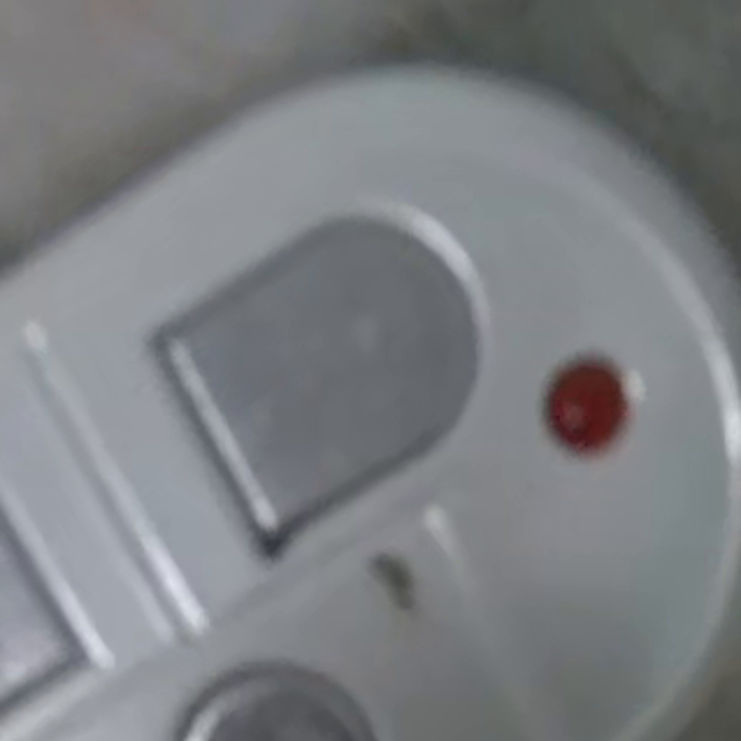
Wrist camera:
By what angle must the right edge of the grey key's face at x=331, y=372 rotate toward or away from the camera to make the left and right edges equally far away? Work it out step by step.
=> Normal (right, down, forward): x=-0.04, y=0.03, z=-1.00
Result: Turn it away from the camera by 4°
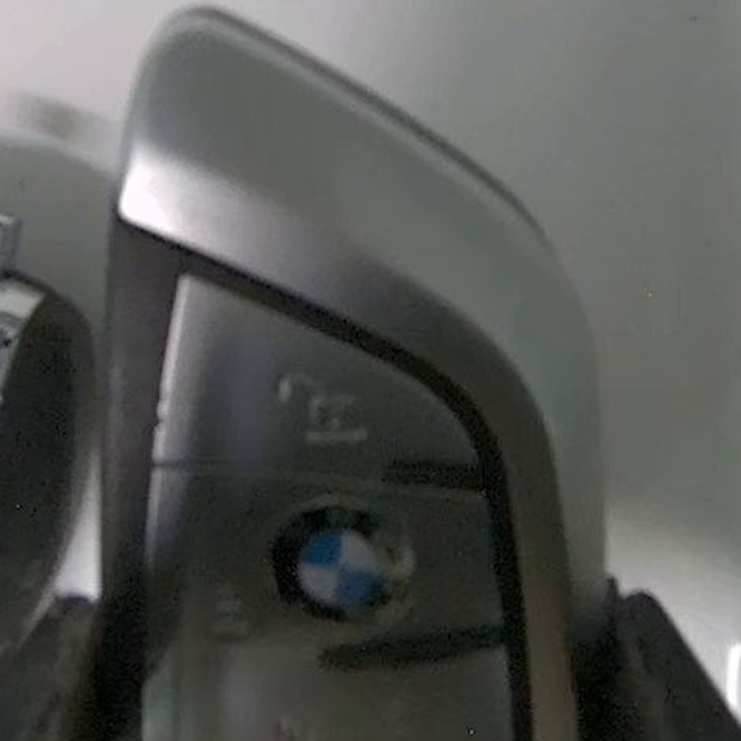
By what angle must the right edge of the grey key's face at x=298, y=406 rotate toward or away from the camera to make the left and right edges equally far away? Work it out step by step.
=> Normal (right, down, forward): x=0.13, y=0.25, z=-0.96
Result: Turn it toward the camera by 4°
